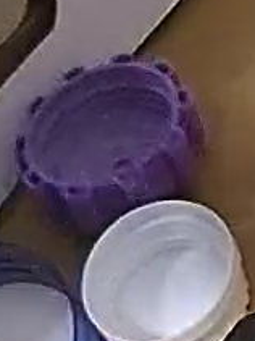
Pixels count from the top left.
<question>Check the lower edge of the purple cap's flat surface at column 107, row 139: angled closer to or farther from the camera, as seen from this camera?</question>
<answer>Closer to the camera.</answer>
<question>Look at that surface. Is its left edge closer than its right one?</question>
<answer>No.</answer>
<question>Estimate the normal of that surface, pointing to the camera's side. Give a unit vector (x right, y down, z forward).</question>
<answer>(-0.43, -0.62, -0.65)</answer>
